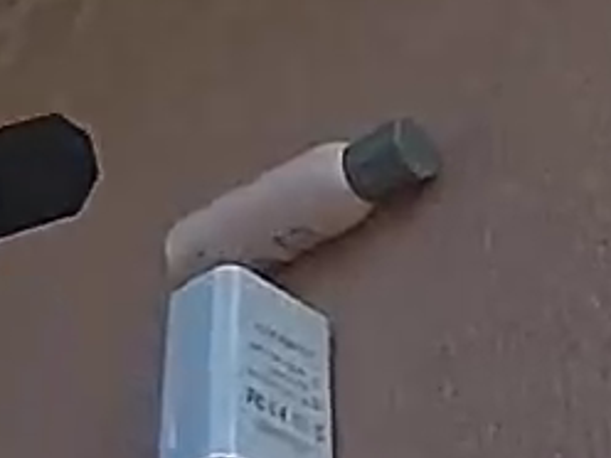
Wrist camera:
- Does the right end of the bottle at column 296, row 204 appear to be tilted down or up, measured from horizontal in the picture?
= Up
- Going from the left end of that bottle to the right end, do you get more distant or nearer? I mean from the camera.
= Nearer
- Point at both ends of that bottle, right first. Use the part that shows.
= column 434, row 145 and column 159, row 265
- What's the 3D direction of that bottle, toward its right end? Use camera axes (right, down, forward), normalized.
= (0.82, -0.33, -0.47)
